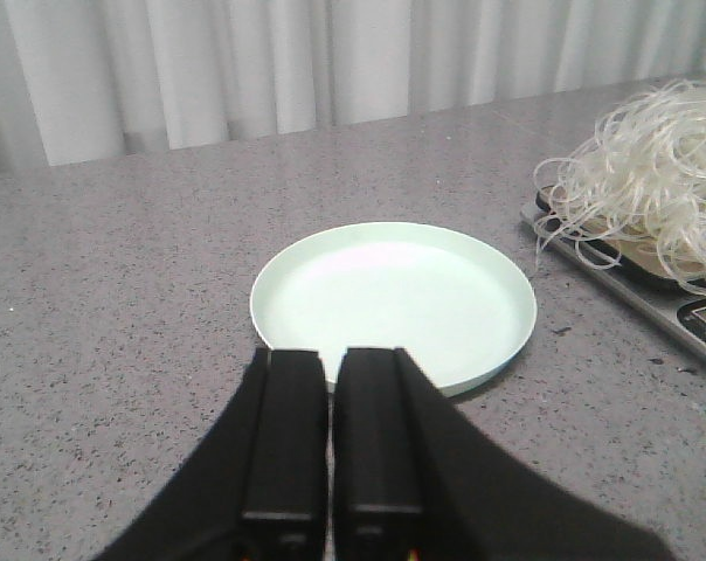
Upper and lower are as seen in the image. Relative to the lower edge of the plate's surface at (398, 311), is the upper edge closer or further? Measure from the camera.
further
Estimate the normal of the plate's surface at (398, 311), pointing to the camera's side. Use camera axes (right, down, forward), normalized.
(-0.02, -0.81, -0.58)
